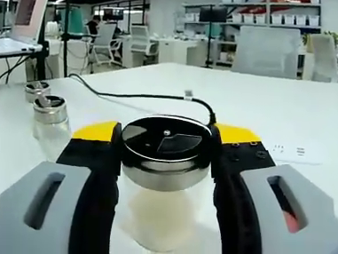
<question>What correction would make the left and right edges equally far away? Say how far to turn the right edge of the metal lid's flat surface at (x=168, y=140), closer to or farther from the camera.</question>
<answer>turn it closer to the camera by 5 deg</answer>
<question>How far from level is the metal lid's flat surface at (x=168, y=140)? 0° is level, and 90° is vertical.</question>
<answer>8 deg</answer>
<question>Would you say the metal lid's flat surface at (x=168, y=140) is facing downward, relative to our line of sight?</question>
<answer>no</answer>
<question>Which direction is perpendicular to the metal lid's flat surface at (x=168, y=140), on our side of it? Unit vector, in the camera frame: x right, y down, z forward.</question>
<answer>x=0.06, y=-0.79, z=-0.61</answer>
